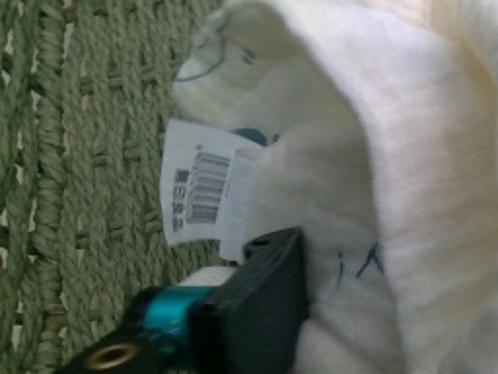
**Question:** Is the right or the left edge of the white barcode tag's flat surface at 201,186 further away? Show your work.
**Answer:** Normal (right, down, forward): x=-0.35, y=-0.25, z=-0.90
Result: The left edge

